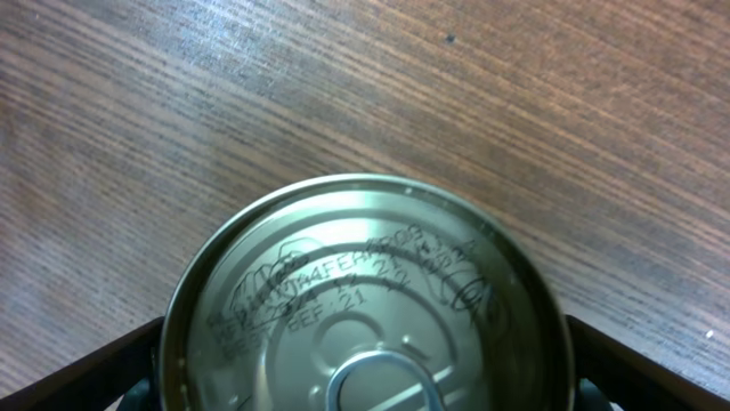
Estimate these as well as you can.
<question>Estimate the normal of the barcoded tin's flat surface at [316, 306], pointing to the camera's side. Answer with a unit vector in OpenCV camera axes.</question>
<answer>(-0.09, -0.06, -0.99)</answer>
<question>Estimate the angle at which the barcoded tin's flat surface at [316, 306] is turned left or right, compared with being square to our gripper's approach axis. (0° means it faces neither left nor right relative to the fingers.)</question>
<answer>6° left</answer>
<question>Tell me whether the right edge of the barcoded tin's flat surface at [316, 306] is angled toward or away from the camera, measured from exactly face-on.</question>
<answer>toward</answer>
